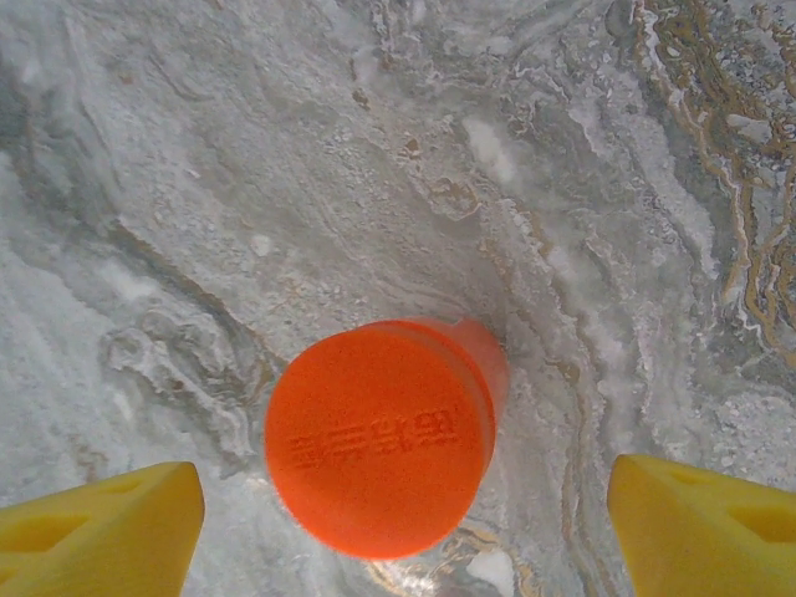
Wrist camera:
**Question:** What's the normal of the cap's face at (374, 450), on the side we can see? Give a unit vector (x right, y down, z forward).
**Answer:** [-0.29, -0.02, -0.96]

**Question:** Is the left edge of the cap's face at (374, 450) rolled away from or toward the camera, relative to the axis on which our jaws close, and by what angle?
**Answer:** Away by 16°

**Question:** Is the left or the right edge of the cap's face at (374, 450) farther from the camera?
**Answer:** Left

